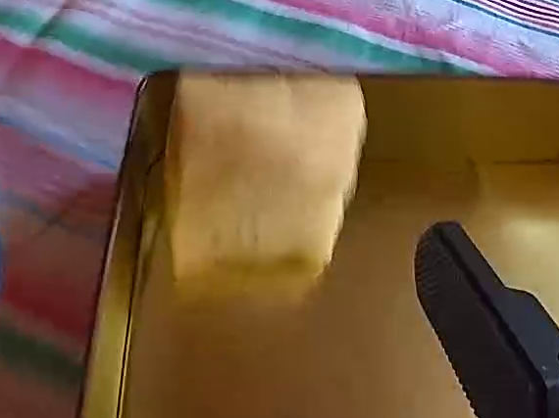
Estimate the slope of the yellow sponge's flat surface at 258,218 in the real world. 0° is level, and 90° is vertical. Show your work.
Normal (right, down, forward): x=0.12, y=0.76, z=-0.64
Up: x=0.12, y=-0.45, z=-0.89
Result: 76 degrees

